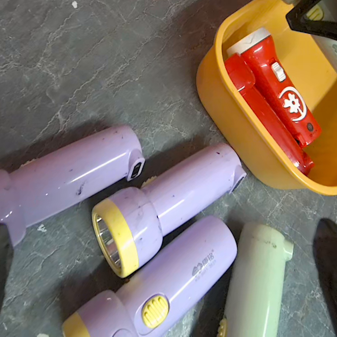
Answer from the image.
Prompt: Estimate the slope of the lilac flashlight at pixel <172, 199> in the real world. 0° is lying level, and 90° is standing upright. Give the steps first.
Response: Ends: right <237, 156>; left <100, 247>
Axis, left to right (right, down, forward): [0.76, -0.39, 0.52]
Up: [0.37, -0.17, -0.91]
Result: 7 degrees.

